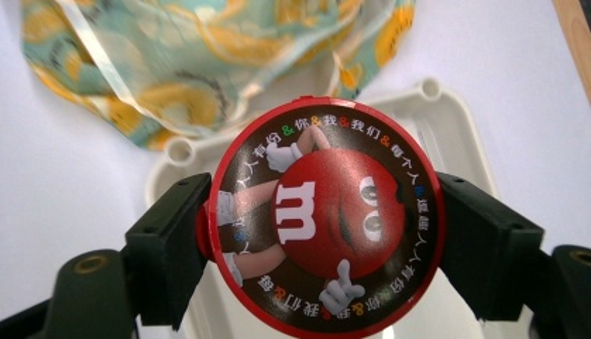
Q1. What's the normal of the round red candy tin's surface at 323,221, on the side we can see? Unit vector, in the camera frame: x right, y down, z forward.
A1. x=0.07, y=-0.05, z=-1.00

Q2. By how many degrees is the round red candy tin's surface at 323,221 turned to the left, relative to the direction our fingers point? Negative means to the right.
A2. -3

